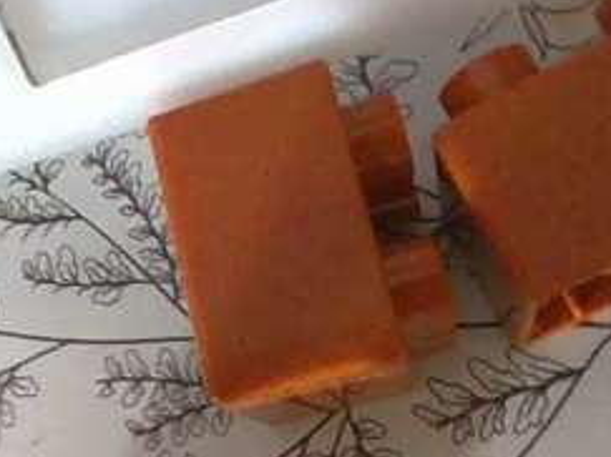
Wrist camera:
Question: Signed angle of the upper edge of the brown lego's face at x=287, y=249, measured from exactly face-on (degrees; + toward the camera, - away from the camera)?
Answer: -13

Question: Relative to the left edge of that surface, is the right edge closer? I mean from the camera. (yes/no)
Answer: yes

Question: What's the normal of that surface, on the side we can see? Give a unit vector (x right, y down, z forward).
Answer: x=-0.17, y=-0.25, z=-0.95

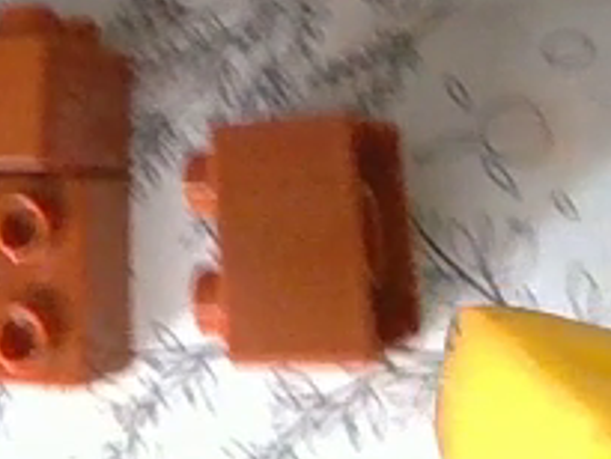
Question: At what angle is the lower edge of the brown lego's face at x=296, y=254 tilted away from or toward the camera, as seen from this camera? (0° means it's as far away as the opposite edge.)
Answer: 3 deg away from the camera

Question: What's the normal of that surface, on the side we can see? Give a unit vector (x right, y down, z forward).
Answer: x=-0.29, y=0.03, z=-0.96

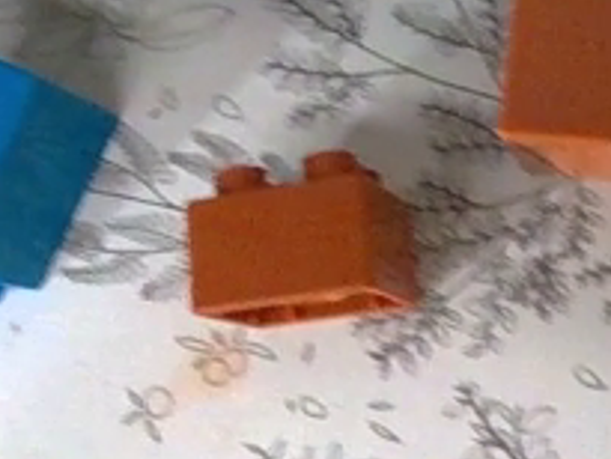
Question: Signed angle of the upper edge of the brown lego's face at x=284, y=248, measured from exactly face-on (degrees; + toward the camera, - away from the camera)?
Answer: -11

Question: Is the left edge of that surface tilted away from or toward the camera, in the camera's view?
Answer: away from the camera

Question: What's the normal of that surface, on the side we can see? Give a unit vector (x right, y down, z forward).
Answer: x=-0.33, y=-0.19, z=-0.92

